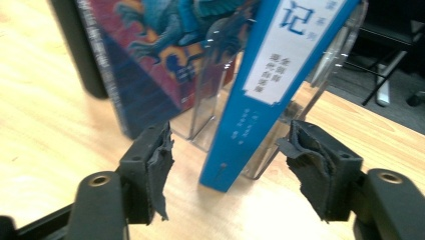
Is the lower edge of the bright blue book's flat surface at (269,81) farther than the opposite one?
Yep

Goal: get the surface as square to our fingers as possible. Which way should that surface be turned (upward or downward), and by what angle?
Turn it upward by 29°

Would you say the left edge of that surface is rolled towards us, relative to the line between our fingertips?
Nope

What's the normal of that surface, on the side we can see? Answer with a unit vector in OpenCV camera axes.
x=-0.29, y=0.69, z=-0.66

